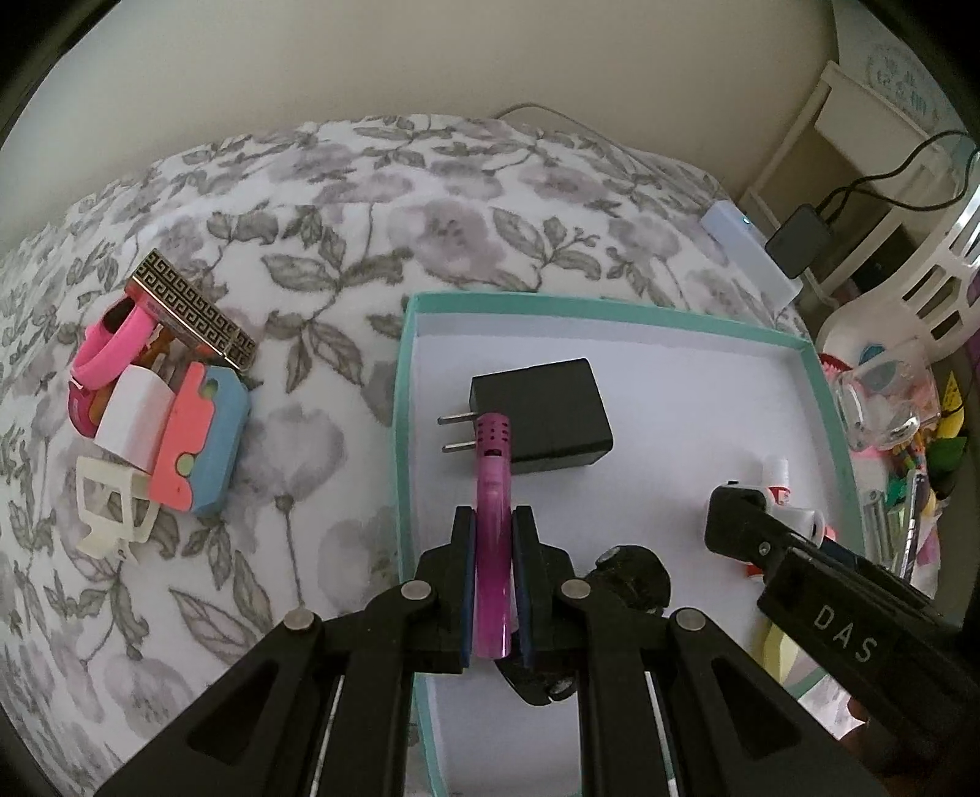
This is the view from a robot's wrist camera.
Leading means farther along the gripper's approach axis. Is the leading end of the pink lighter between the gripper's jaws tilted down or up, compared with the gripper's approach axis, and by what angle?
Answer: Up by 50 deg.
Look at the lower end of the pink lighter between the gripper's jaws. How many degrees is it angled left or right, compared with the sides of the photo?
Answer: Right by 1 deg.
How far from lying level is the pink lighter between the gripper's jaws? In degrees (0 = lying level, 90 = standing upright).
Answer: 3 deg.
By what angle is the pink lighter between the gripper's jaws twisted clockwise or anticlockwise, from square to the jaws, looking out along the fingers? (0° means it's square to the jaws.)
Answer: Anticlockwise by 1 deg.
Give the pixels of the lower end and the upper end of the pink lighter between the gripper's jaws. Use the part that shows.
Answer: (495, 658) and (491, 412)
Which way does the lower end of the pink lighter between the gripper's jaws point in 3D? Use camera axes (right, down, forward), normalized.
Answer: [0.02, 0.88, -0.47]
